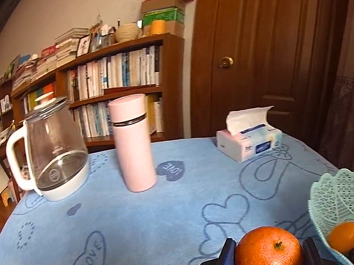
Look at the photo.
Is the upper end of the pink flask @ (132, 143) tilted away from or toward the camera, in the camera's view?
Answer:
toward the camera
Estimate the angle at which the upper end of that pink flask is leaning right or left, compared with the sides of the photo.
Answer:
left by 11°
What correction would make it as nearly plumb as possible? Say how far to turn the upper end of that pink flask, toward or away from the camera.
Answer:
0°
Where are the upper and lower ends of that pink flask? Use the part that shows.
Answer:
(125, 96) and (143, 190)
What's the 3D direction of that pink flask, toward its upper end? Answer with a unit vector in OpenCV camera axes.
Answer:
x=-0.10, y=-0.93, z=-0.35
